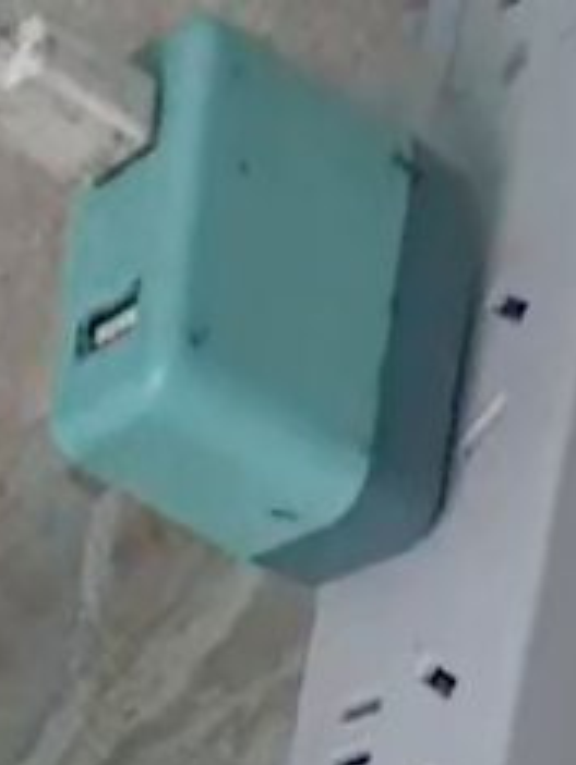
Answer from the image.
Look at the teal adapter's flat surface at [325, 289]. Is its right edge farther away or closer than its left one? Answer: Farther away
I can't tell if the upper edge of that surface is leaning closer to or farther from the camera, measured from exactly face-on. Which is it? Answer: Farther
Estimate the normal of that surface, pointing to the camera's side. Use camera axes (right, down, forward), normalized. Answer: (0.65, -0.26, -0.72)
